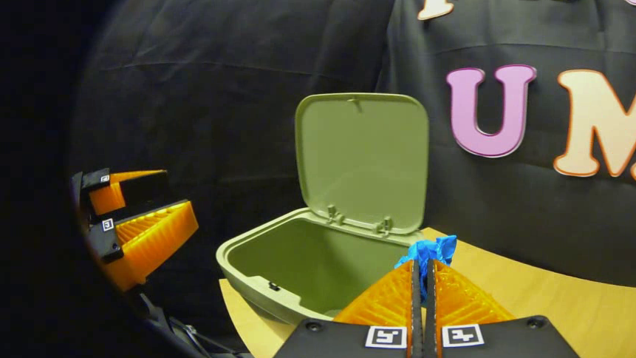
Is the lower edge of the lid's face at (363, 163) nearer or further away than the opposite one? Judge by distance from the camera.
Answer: Further away.
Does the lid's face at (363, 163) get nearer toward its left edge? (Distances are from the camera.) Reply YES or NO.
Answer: NO
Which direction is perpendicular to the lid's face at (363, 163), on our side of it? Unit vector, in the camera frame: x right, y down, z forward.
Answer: x=-0.63, y=0.29, z=-0.72
